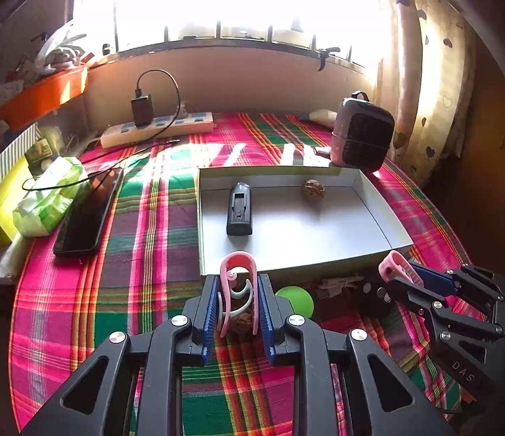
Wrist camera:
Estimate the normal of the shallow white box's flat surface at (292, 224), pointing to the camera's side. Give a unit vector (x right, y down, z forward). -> x=0.11, y=-0.68, z=-0.73
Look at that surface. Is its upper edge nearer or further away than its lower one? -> further away
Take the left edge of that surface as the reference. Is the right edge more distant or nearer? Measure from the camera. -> more distant
